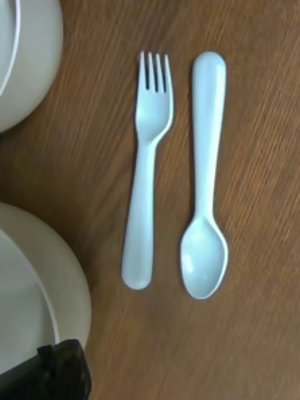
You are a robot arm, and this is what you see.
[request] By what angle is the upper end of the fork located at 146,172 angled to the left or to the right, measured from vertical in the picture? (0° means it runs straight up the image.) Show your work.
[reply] Ends: upper 161,54; lower 132,288
Result: right by 7°
